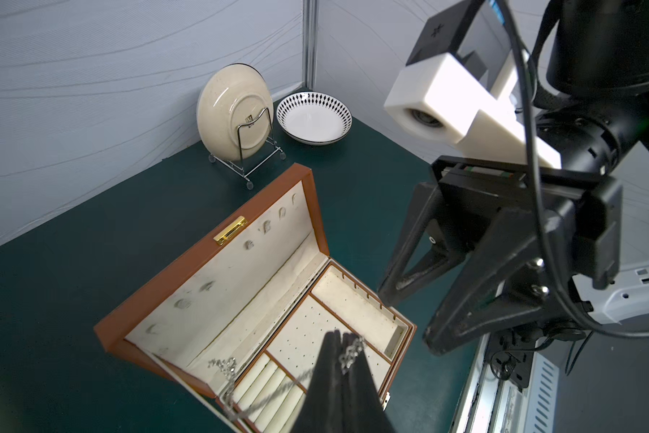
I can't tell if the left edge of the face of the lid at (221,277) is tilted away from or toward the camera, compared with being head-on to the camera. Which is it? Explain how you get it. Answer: Normal (right, down, forward): x=0.79, y=0.40, z=-0.46
Result: Toward.
